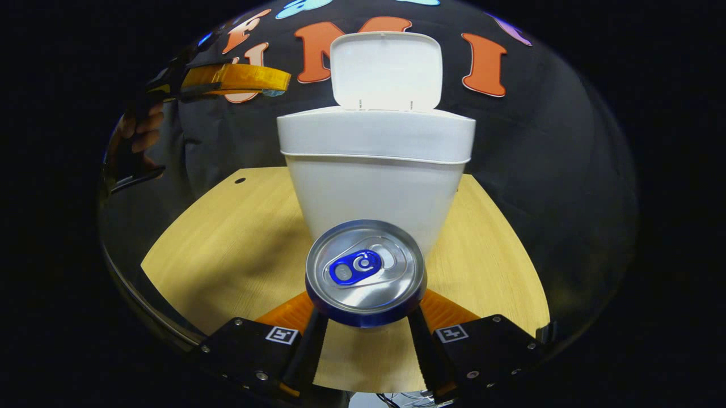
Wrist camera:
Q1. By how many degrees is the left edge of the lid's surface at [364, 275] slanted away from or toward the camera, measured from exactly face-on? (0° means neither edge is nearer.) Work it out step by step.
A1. Normal (right, down, forward): (-0.05, -0.54, -0.84)
Result: Away from the camera by 3 deg.

